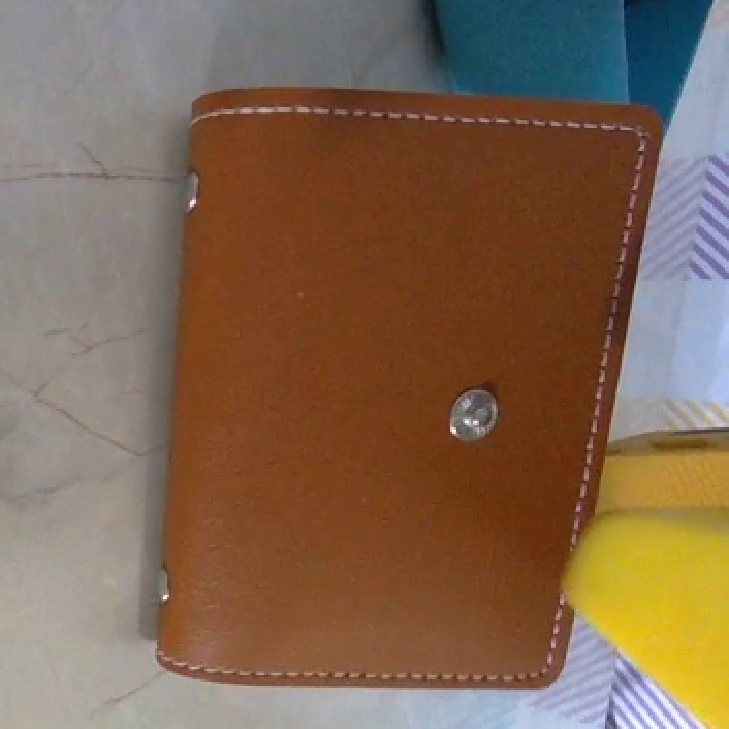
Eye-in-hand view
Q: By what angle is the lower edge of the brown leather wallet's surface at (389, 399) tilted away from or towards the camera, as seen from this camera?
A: 9° away
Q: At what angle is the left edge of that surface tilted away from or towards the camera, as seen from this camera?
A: 20° towards
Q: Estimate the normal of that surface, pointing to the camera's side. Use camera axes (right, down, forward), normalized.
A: (0.32, 0.10, -0.94)
